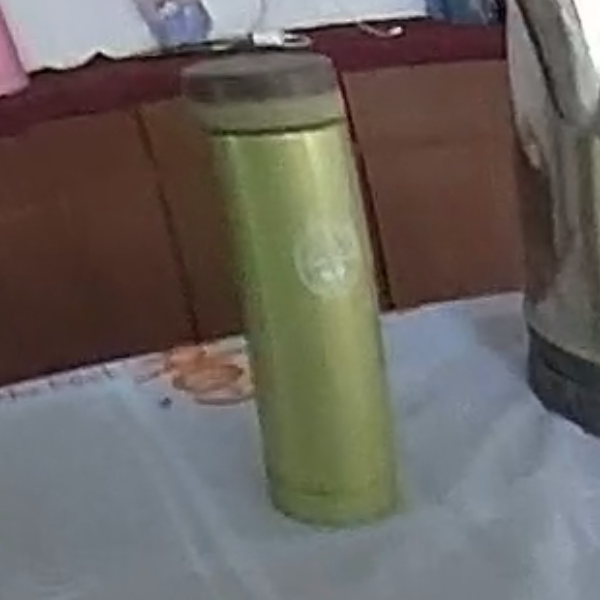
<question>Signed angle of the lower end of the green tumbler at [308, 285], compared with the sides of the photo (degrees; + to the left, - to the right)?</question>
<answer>-10</answer>
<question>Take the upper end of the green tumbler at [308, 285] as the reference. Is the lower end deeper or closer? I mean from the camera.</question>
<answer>Deeper</answer>
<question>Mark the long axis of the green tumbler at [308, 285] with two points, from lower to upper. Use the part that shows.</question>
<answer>[337, 523] and [256, 51]</answer>
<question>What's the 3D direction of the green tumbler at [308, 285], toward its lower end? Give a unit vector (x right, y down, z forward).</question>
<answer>(0.10, 0.95, 0.29)</answer>
